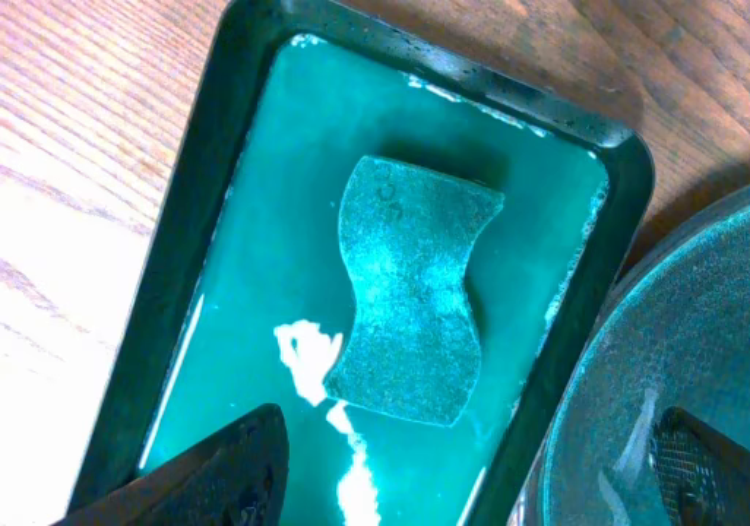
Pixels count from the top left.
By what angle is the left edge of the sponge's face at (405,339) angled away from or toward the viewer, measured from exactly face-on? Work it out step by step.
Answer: Normal (right, down, forward): (-0.14, 0.10, -0.99)
Result: Away by 4°.
